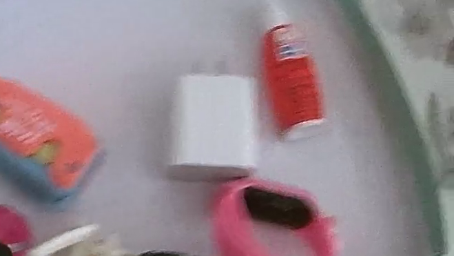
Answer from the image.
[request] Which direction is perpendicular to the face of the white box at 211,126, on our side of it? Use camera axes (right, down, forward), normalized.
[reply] [0.19, -0.37, -0.91]
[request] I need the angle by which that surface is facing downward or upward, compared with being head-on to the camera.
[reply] Up by 22°
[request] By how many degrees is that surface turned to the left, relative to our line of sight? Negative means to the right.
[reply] -10
